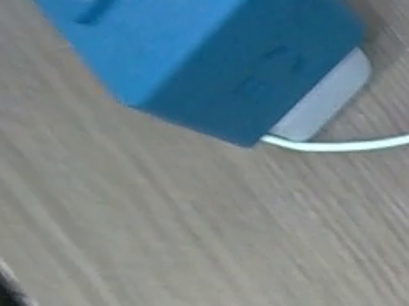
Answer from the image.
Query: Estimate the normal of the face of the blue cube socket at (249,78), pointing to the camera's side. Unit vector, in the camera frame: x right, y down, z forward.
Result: [0.54, 0.70, -0.46]
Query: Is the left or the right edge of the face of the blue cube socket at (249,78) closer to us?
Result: Left.
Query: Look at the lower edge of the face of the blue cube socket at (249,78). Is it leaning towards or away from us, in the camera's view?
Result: Away.
